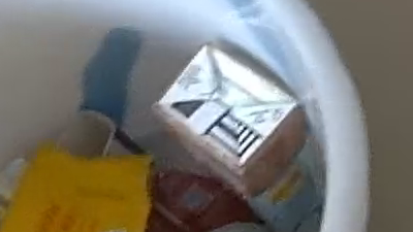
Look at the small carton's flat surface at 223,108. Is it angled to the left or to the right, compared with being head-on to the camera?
Left.
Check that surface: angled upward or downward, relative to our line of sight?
Up.
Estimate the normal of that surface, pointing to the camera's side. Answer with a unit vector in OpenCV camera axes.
x=-0.24, y=-0.34, z=-0.91
